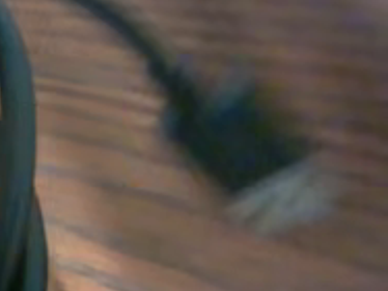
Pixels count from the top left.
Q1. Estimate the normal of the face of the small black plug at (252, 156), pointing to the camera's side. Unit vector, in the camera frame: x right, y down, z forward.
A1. [0.04, -0.31, -0.95]

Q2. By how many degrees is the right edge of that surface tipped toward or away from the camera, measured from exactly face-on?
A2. 6 deg away from the camera

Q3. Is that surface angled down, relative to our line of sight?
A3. Nope

